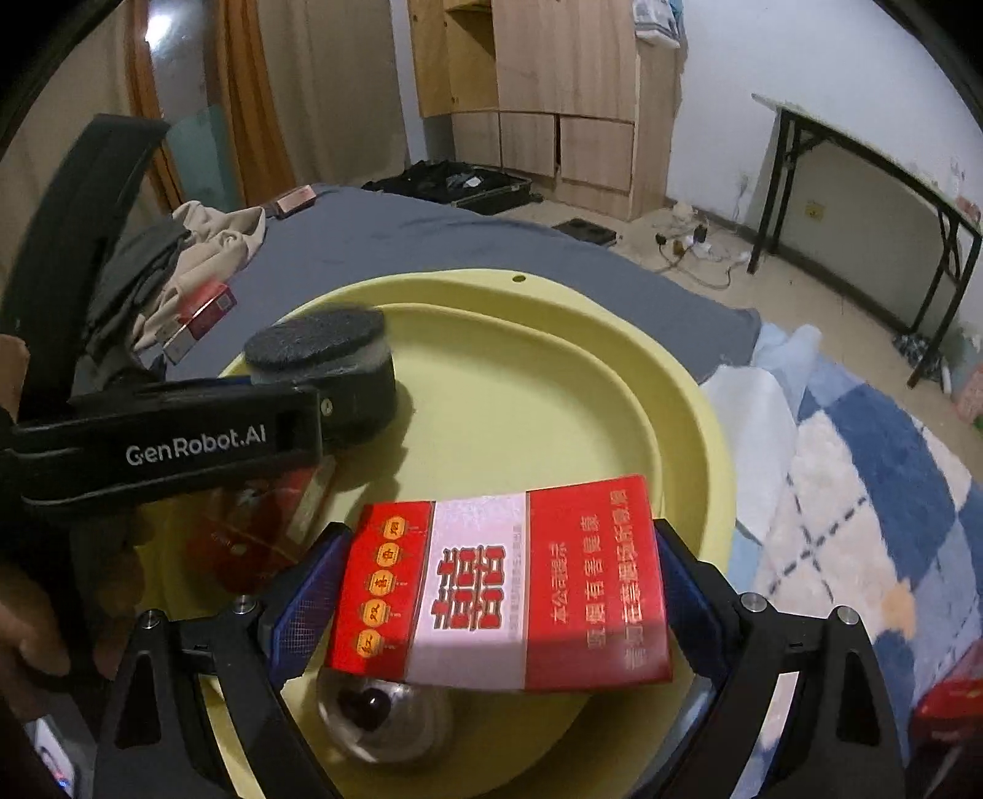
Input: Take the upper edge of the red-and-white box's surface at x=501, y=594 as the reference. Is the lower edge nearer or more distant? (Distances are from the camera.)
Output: nearer
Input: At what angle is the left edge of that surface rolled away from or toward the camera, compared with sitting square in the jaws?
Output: 11 degrees away from the camera
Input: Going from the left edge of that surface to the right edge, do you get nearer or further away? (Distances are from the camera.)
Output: nearer
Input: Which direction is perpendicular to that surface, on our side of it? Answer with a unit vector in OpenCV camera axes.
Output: [-0.20, -0.69, -0.70]
